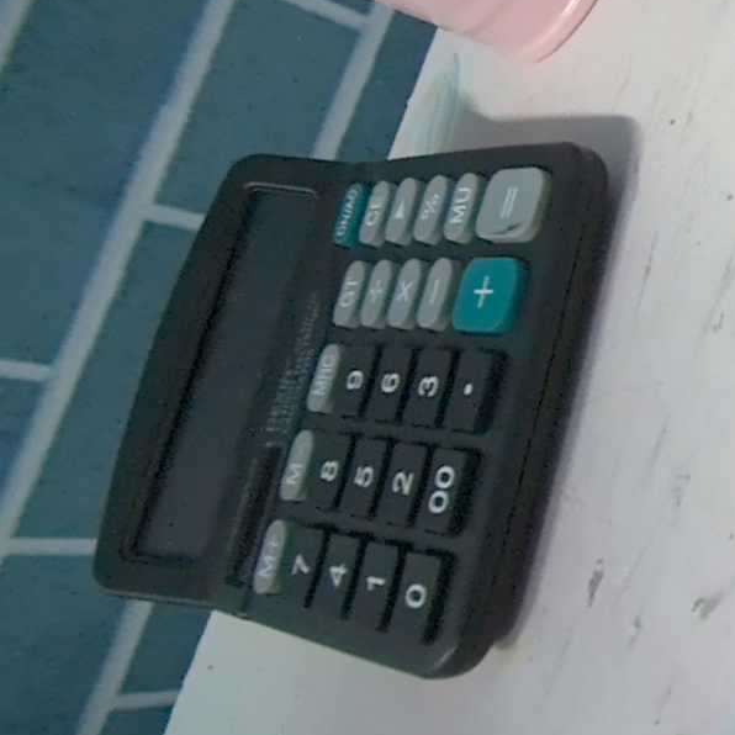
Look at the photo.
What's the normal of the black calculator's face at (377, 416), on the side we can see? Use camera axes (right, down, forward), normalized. x=-0.90, y=-0.19, z=-0.39
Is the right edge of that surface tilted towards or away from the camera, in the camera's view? towards
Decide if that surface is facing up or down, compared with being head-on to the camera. up
